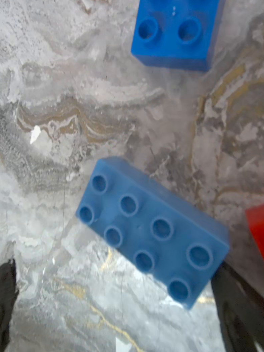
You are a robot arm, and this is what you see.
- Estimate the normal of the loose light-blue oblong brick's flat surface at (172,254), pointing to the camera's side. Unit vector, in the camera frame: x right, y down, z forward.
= x=-0.38, y=0.15, z=-0.91
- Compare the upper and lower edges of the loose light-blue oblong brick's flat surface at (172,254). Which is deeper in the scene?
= The lower edge.
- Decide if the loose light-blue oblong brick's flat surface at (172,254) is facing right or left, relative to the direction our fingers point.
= Left.
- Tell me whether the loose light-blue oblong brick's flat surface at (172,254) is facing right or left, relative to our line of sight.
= Left.
